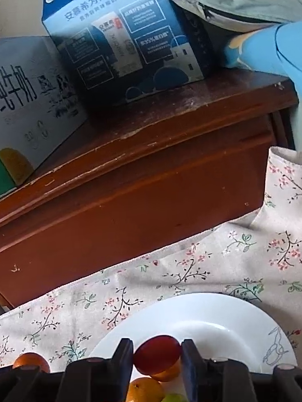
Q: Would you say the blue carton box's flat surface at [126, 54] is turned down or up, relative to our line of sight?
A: Down.
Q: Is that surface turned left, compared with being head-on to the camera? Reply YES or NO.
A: YES
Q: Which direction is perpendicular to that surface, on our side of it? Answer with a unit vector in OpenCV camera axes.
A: x=-0.38, y=0.56, z=-0.73
